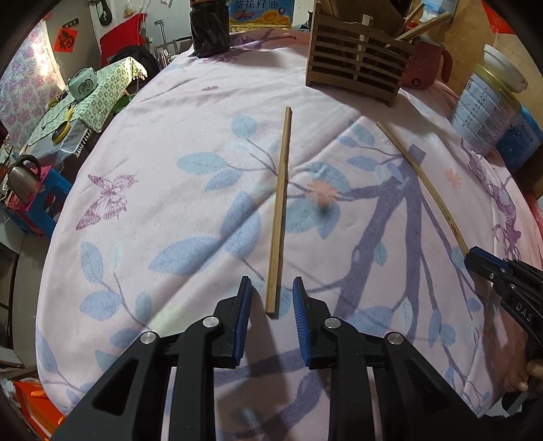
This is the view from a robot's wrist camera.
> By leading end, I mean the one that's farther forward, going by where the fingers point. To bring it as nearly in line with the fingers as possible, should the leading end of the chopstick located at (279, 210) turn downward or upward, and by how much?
Turn it downward by 49 degrees.
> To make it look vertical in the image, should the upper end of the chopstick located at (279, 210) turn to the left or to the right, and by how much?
Turn it to the left by 5 degrees.
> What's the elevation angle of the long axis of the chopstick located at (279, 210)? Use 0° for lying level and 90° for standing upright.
1 degree.
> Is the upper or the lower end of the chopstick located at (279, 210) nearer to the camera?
The lower end.
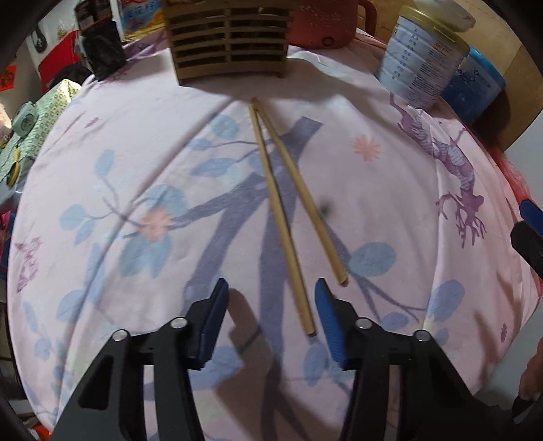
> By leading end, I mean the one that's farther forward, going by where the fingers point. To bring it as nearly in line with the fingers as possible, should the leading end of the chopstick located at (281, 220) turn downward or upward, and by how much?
Turn it downward by 54 degrees.
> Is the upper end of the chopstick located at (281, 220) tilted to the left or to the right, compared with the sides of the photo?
To the left.
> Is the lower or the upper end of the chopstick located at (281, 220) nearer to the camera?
The lower end.
